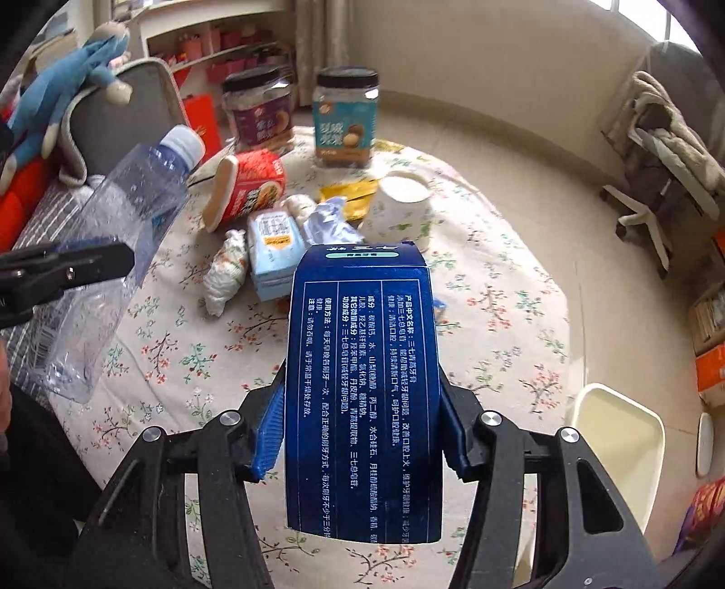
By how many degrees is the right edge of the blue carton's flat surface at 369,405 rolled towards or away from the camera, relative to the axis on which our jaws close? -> towards the camera by 3 degrees
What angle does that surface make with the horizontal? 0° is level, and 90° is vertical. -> 11 degrees
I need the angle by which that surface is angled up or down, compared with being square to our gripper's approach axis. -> up by 38 degrees
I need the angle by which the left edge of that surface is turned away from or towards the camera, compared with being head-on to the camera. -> away from the camera by 1 degree
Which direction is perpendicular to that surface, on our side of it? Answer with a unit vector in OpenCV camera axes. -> x=-0.05, y=-0.40, z=-0.91
